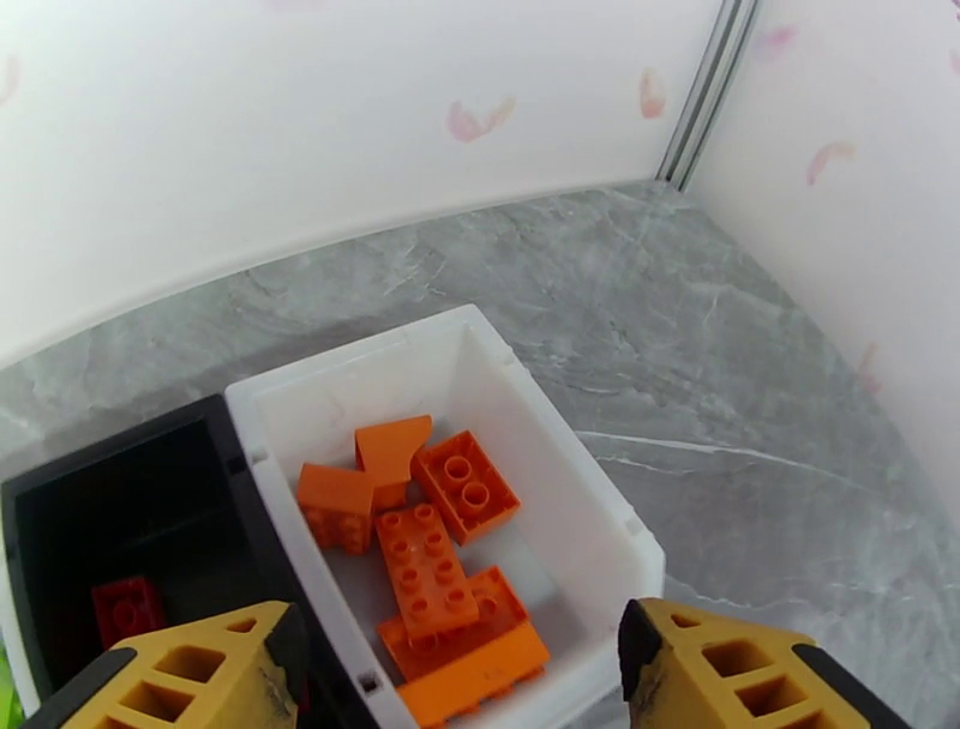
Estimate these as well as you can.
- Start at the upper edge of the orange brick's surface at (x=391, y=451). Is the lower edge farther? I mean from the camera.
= No.
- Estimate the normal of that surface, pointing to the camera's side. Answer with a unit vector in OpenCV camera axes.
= (0.19, -0.57, -0.80)
